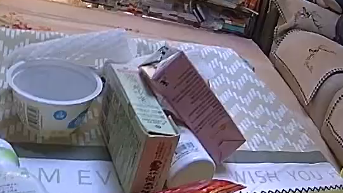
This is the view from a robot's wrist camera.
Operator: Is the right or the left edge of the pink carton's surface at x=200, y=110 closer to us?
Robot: Left
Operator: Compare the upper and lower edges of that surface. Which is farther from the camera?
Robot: Lower
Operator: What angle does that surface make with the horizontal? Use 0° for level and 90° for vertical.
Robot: 77°
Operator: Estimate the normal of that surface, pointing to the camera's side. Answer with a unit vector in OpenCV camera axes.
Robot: x=0.34, y=0.32, z=-0.88
